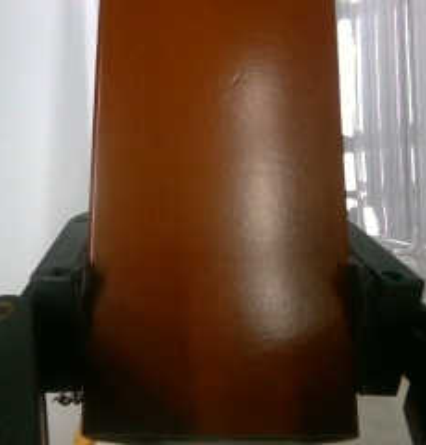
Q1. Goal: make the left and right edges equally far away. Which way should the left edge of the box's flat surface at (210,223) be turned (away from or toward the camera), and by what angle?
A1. Turn it away from the camera by 4 degrees.

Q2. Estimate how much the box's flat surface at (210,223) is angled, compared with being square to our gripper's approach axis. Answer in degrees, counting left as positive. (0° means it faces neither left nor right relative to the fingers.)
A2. 3

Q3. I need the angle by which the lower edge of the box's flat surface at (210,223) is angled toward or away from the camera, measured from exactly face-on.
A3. Toward by 5 degrees.

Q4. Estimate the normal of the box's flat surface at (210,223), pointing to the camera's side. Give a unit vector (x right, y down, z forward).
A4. x=0.08, y=-0.09, z=-0.99

